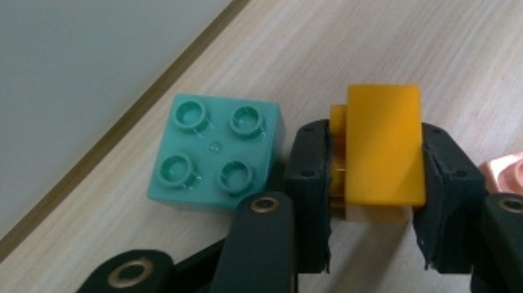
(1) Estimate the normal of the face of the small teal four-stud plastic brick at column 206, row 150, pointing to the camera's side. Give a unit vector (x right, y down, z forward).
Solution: x=-0.14, y=-0.34, z=-0.93
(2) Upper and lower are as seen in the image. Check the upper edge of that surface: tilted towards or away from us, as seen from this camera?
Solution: away
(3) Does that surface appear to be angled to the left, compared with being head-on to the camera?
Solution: yep
